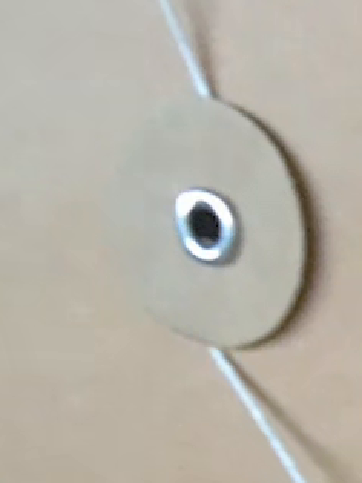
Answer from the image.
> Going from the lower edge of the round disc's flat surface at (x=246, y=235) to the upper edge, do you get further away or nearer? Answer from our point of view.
Nearer
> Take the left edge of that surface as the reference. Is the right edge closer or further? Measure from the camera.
Closer
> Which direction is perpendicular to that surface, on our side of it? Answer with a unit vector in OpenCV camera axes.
[-0.73, 0.15, -0.67]
